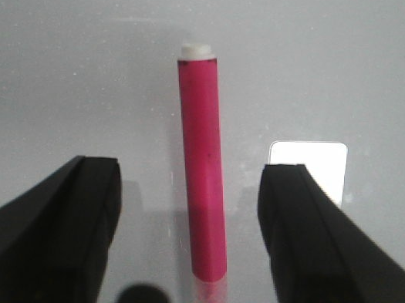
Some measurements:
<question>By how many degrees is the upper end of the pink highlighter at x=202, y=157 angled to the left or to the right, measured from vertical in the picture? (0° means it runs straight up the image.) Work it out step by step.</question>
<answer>Ends: upper x=194, y=43; lower x=210, y=282
Result: Left by 4°</answer>
